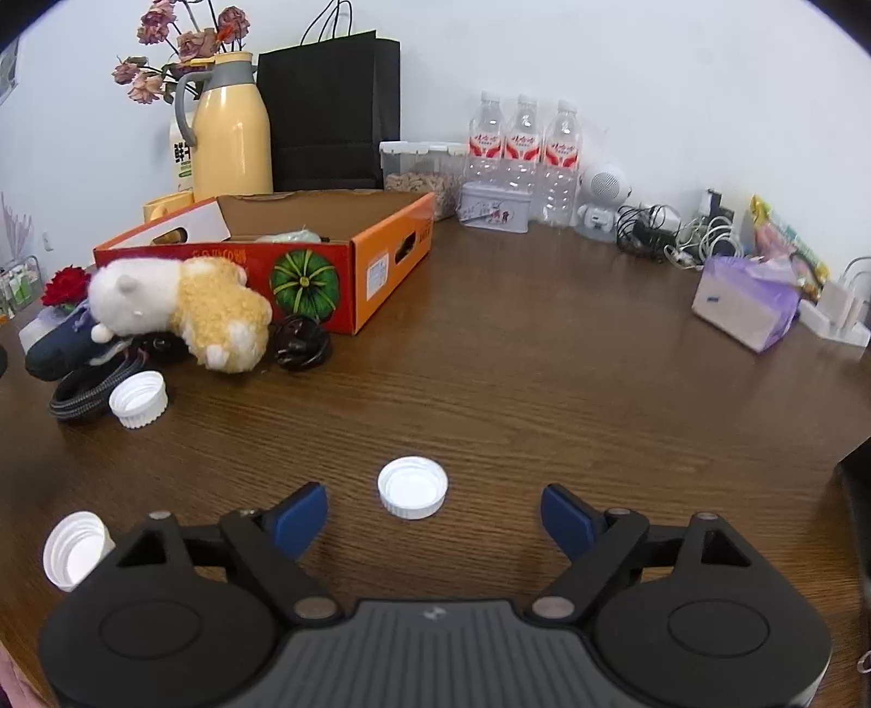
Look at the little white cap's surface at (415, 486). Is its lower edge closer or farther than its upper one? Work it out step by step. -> Normal (right, down, forward): [0.03, -0.84, -0.54]
Result: Closer.
